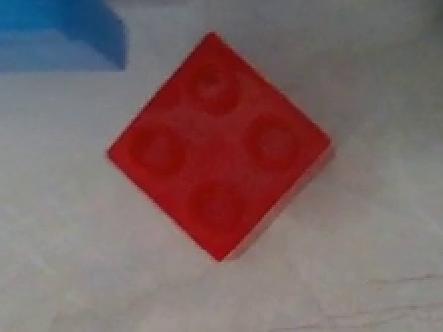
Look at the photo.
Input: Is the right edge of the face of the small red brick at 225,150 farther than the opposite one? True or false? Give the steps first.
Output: Normal (right, down, forward): (-0.18, -0.05, -0.98)
Result: false
